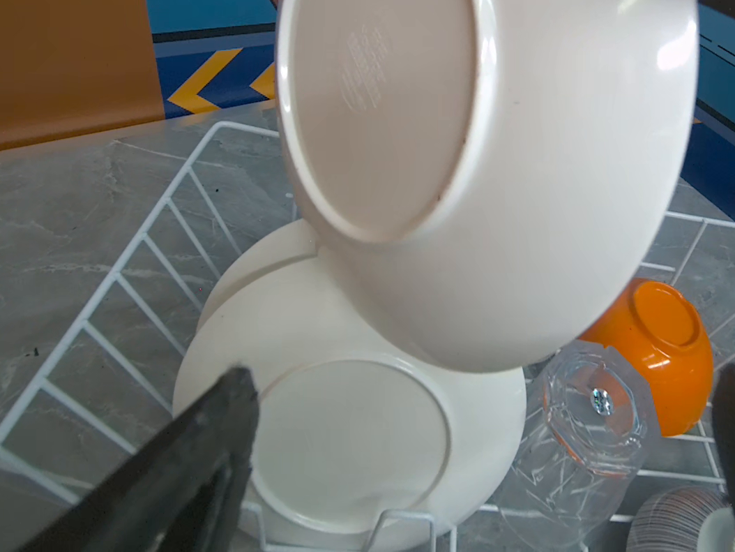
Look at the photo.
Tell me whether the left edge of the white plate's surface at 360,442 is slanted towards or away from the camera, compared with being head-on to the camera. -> away
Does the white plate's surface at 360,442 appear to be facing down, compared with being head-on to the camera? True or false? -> true
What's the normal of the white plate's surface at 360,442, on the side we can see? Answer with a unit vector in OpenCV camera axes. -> x=-0.17, y=0.54, z=-0.82
